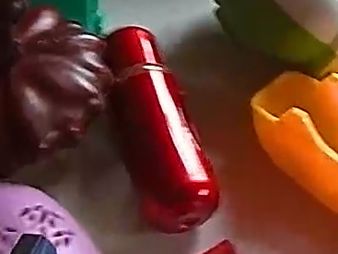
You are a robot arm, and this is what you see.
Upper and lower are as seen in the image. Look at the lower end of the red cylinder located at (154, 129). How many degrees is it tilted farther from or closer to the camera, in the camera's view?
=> 28 degrees closer to the camera
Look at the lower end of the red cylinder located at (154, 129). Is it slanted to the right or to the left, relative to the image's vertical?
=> To the right
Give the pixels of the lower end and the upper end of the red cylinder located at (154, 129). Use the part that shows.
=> (184, 230) and (125, 27)
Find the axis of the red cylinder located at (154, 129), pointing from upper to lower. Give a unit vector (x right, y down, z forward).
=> (0.26, 0.86, -0.45)
